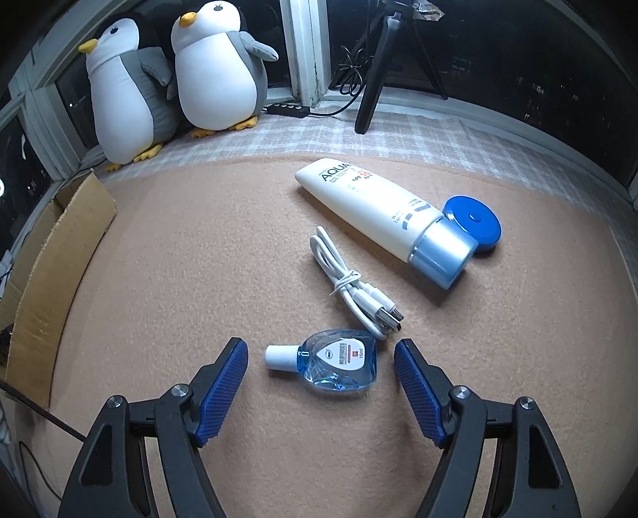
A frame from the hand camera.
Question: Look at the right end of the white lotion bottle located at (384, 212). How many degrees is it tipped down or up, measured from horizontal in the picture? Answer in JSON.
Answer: {"direction": "down", "degrees": 33}

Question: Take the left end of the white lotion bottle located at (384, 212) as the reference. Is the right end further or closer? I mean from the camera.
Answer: closer

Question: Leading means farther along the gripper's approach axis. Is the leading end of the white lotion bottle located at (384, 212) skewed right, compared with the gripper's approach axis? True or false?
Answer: false

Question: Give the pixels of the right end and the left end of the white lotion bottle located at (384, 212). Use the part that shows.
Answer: (462, 269) and (301, 163)

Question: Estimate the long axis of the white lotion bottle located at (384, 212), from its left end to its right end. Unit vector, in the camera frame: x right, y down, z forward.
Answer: (0.63, 0.58, -0.52)

